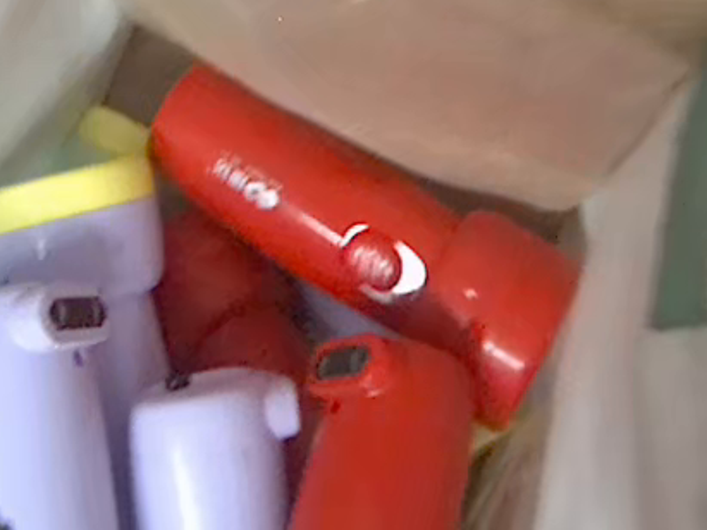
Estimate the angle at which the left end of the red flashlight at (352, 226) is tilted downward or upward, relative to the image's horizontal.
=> Up by 30 degrees.
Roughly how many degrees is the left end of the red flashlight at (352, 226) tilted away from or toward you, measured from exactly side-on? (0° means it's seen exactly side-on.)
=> Away by 16 degrees.
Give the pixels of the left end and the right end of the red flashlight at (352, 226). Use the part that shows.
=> (157, 115) and (553, 340)
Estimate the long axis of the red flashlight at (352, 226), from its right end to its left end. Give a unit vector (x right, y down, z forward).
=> x=-0.86, y=-0.45, z=0.26
